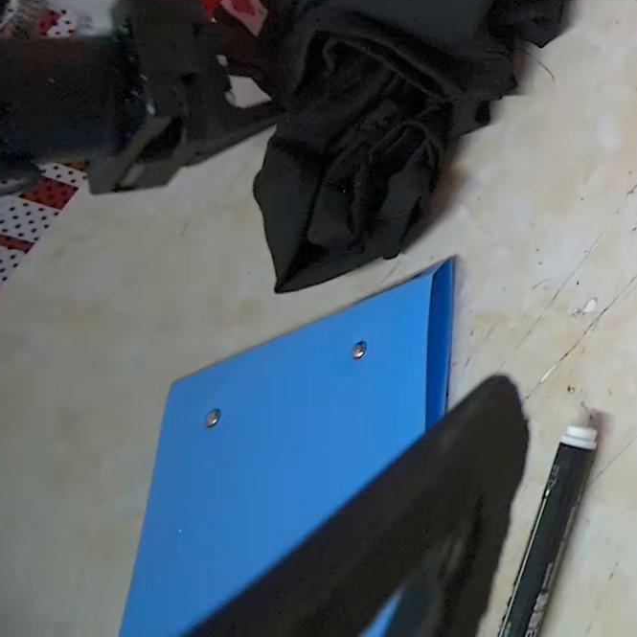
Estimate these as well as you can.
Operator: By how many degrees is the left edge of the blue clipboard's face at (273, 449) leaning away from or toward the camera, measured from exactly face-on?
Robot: 51° away from the camera.
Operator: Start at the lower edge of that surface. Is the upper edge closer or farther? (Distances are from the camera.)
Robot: Farther.
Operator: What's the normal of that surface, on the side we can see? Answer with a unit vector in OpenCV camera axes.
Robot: x=-0.75, y=-0.26, z=-0.61
